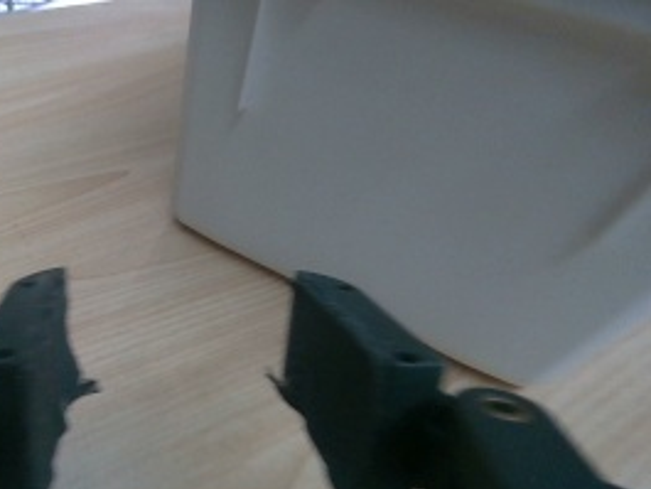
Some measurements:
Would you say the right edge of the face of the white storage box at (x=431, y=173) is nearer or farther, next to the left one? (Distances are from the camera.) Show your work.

Normal (right, down, forward): [-0.30, 0.57, -0.76]
Result: Nearer

